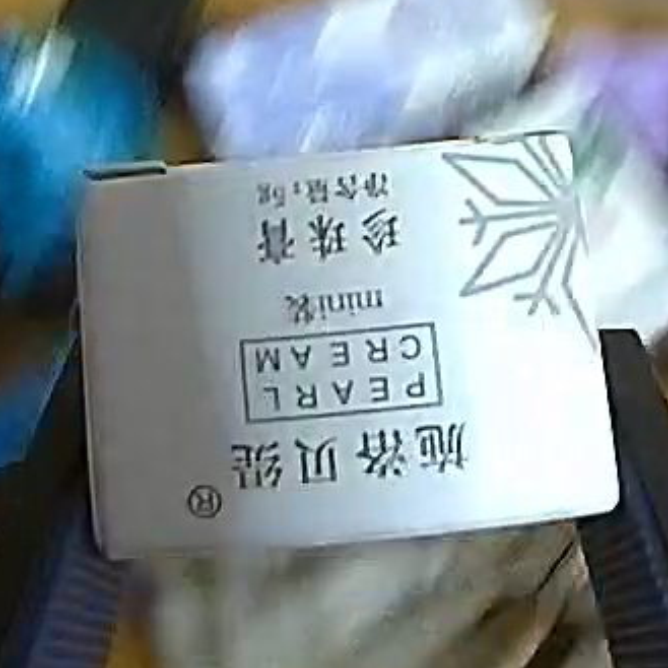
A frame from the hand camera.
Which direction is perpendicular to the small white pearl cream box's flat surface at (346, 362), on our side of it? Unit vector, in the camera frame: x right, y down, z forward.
x=0.01, y=-0.06, z=-1.00
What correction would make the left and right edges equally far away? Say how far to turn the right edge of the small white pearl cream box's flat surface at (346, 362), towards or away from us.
Turn it 1 deg towards us
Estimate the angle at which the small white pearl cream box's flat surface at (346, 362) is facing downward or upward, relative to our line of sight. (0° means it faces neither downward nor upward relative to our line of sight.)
2 deg up
